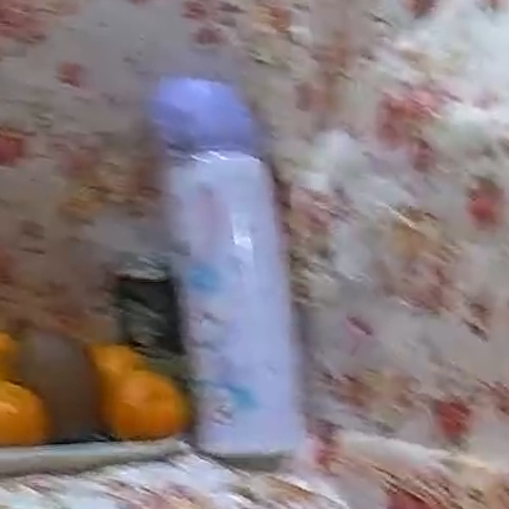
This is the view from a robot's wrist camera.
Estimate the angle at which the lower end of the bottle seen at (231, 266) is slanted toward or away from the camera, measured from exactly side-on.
7 degrees toward
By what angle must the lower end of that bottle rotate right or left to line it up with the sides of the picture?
turn it 8 degrees left
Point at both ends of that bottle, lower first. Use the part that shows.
(246, 458) and (195, 76)
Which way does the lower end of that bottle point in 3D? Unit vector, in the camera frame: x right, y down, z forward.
x=0.09, y=0.99, z=-0.13
